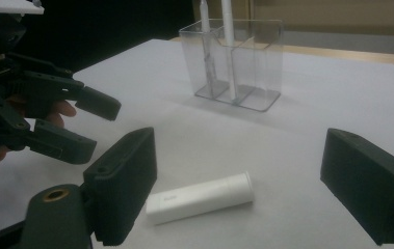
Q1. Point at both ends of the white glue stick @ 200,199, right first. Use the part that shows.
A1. 251,185 and 146,213

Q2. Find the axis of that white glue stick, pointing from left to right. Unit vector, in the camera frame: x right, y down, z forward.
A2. (0.97, -0.25, -0.07)

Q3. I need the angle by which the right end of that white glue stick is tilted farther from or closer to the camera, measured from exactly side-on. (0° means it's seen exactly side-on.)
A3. 8 degrees closer

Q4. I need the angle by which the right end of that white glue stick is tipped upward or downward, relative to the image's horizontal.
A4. 14 degrees up

